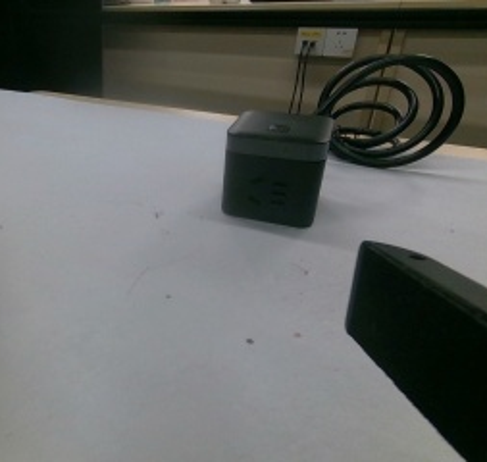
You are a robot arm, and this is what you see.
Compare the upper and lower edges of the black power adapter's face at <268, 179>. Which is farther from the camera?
The lower edge
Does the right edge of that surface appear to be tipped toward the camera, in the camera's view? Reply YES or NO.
YES
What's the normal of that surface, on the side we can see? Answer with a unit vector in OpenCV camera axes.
(-0.21, 0.46, -0.86)
